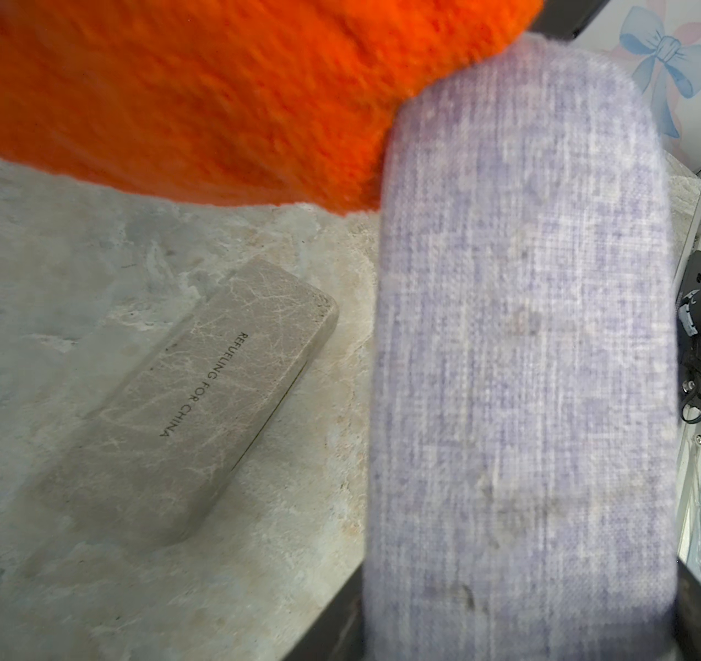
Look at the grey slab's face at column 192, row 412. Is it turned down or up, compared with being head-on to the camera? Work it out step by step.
Normal (right, down, forward): x=-0.02, y=-0.40, z=-0.92
Result: up
